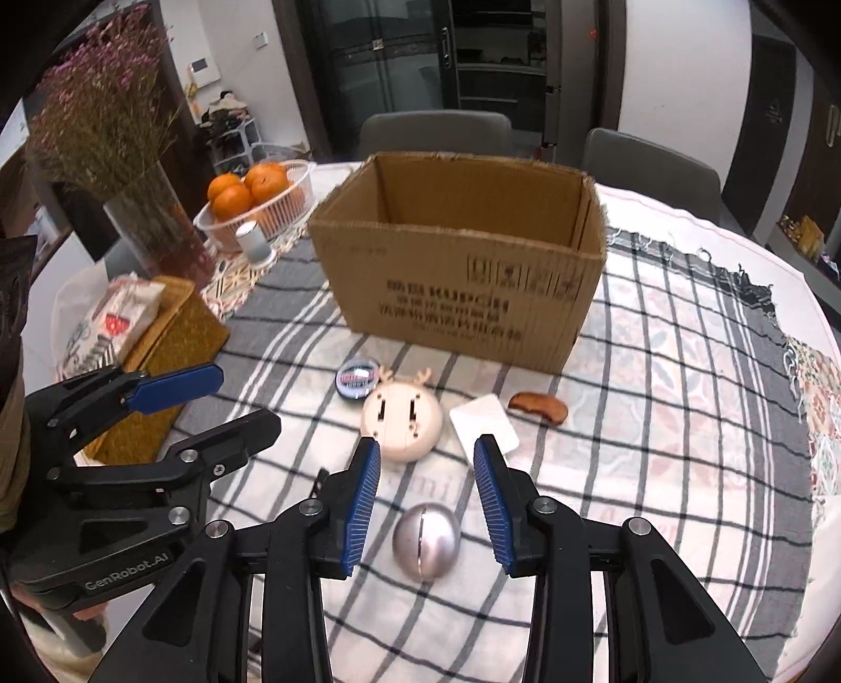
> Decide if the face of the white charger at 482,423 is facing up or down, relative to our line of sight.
up
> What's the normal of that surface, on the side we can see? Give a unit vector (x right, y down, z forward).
[-0.12, -0.60, -0.79]
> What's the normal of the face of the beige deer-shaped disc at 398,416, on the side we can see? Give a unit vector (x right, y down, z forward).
[-0.14, -0.51, -0.85]
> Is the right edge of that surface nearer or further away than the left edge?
nearer
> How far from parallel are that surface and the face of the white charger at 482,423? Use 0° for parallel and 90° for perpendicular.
6 degrees
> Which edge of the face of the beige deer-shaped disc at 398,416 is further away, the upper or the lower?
the upper edge
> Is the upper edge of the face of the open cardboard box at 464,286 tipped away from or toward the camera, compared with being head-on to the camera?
toward the camera
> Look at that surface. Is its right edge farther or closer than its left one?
closer
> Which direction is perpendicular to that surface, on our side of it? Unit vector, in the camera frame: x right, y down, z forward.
[-0.33, 0.79, -0.51]
